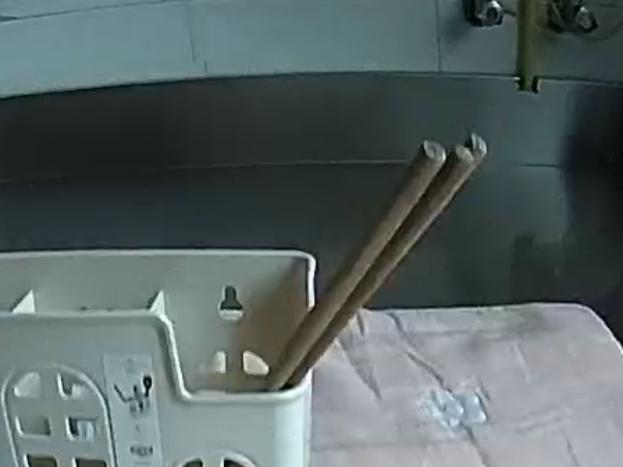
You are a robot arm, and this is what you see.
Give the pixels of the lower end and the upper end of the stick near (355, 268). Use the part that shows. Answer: (266, 387) and (441, 147)
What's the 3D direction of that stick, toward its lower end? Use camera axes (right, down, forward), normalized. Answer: [-0.45, 0.68, 0.58]
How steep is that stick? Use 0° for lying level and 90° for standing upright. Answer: 55 degrees
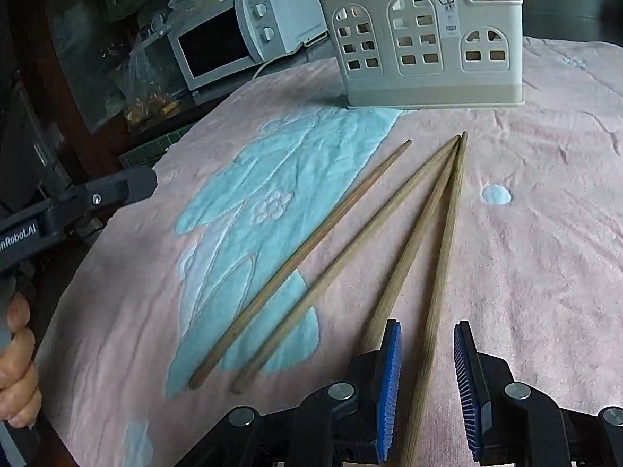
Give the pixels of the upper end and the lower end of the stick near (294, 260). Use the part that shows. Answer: (411, 142) and (191, 388)
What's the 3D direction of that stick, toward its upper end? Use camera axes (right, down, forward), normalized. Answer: [0.65, -0.68, 0.34]
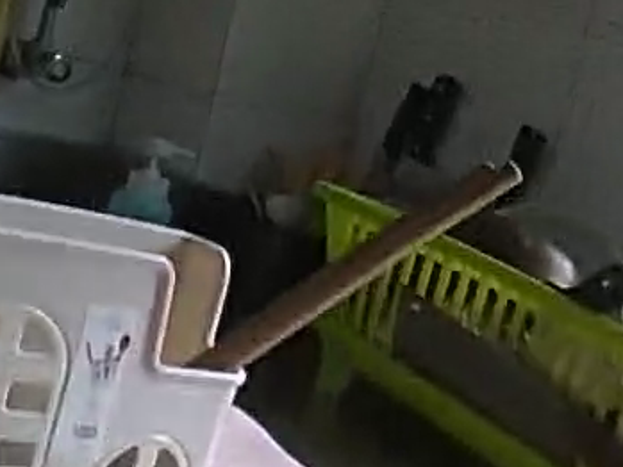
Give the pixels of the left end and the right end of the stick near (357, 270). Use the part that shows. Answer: (197, 377) and (516, 167)
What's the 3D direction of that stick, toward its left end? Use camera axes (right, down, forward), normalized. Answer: [-0.81, 0.58, 0.04]
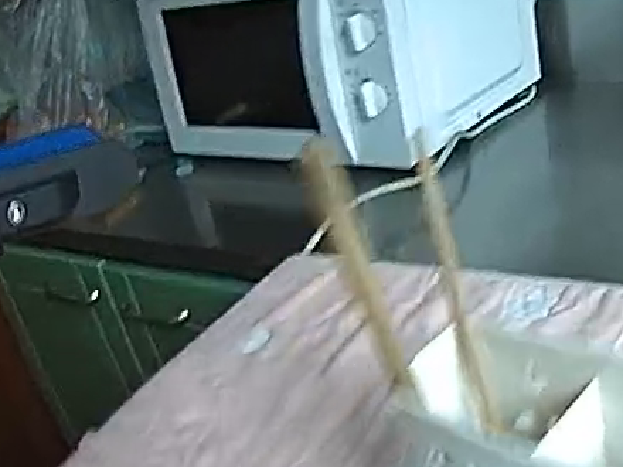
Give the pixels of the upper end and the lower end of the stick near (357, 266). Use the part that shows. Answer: (312, 140) and (406, 391)
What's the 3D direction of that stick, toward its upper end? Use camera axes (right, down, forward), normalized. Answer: [-0.35, -0.87, -0.35]
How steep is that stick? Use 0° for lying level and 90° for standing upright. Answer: 83 degrees
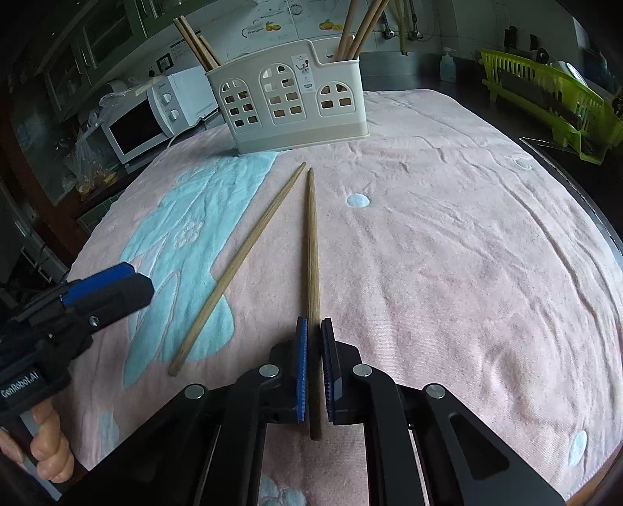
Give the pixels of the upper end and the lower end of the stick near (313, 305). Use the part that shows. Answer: (311, 168) and (316, 440)
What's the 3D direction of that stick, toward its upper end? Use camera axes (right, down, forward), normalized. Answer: [-0.01, -0.74, 0.67]
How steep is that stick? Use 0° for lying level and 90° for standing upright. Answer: 1 degree
